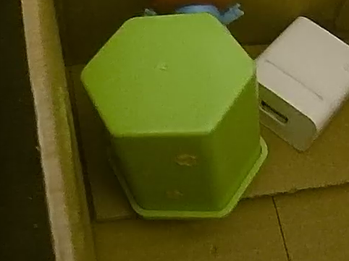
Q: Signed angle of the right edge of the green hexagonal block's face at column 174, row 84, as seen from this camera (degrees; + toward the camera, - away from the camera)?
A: 4
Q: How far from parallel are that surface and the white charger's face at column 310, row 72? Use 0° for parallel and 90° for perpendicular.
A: 11°.
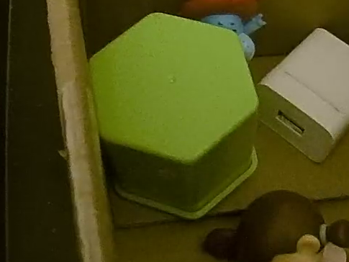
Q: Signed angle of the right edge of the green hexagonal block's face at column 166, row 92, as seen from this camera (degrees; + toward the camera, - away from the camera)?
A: -2
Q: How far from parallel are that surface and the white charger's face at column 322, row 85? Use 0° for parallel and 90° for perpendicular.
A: 3°.
